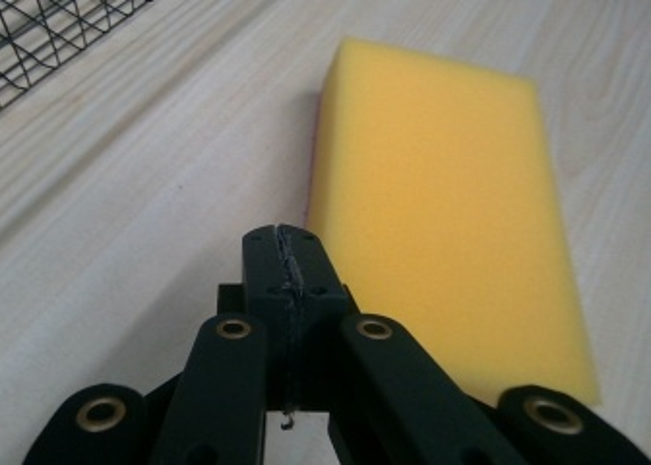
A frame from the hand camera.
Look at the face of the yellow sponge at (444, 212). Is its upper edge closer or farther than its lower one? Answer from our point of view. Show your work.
Normal (right, down, forward): (0.29, -0.38, -0.88)
Result: Farther.
